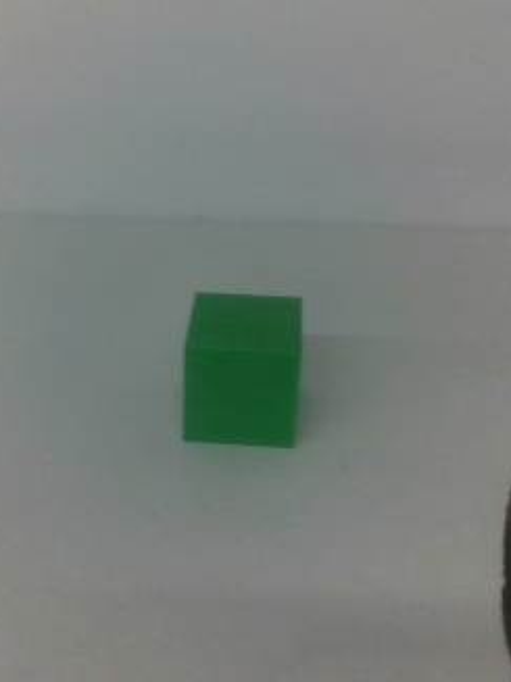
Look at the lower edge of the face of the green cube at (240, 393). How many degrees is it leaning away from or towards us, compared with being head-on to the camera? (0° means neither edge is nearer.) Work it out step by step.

Normal (right, down, forward): [-0.04, 0.55, -0.83]
Result: 37 degrees away from us

